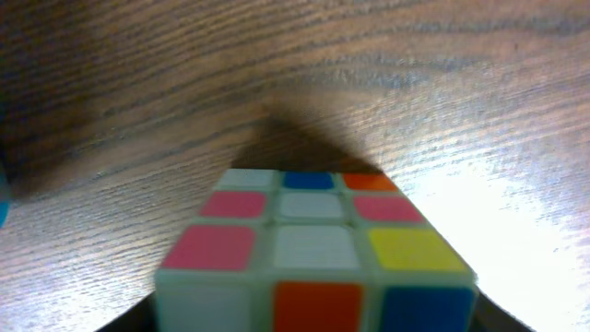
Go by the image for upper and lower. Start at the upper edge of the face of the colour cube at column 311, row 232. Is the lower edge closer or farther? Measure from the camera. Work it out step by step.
Normal (right, down, forward): [0.02, -0.95, -0.32]
Result: Closer
